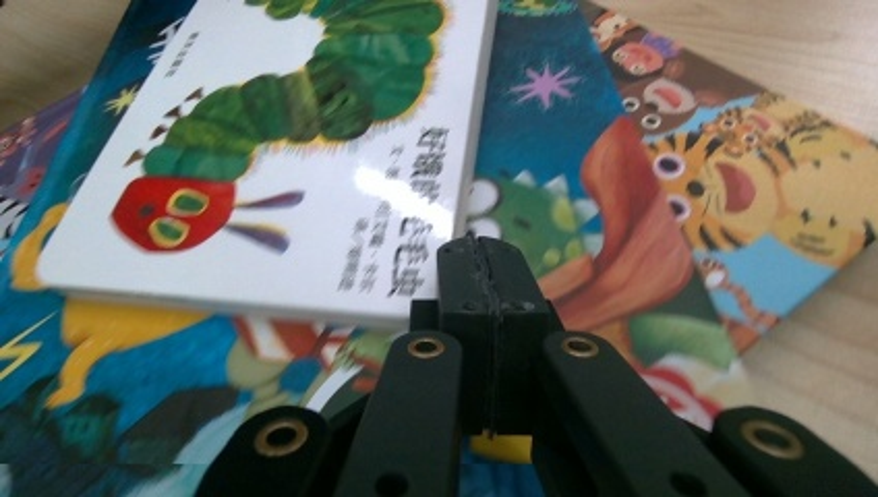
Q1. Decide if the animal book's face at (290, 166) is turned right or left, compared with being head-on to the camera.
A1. left

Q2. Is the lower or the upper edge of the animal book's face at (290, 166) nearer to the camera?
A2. the lower edge

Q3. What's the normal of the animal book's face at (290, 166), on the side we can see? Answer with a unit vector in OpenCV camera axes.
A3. x=-0.17, y=-0.45, z=-0.87

